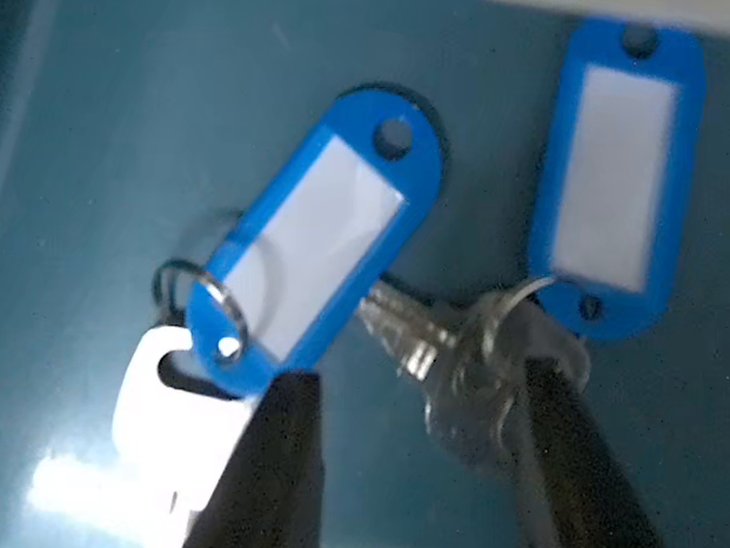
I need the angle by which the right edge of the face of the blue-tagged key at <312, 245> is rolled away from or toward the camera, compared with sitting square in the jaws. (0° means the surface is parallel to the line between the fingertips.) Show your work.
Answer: Normal (right, down, forward): (-0.09, 0.20, -0.98)
Line between the fingertips: (1.00, 0.02, -0.06)
Result: toward by 1°
